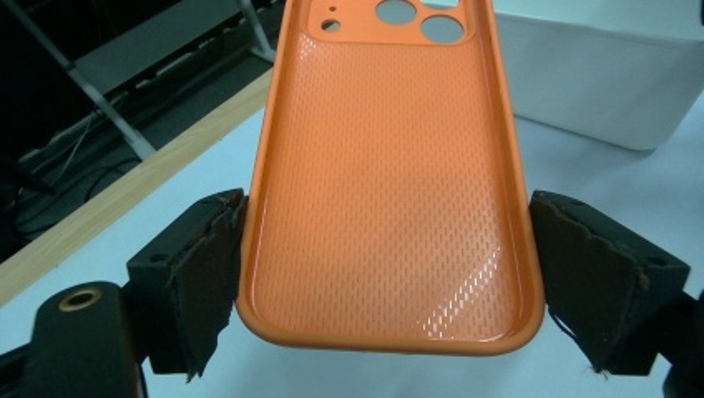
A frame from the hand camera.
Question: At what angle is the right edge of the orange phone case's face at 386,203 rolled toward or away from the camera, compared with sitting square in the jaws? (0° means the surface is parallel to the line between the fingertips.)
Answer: toward the camera by 4°

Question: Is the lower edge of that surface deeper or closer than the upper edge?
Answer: closer

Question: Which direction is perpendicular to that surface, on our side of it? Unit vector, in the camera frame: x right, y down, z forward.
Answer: x=-0.06, y=-0.42, z=-0.91

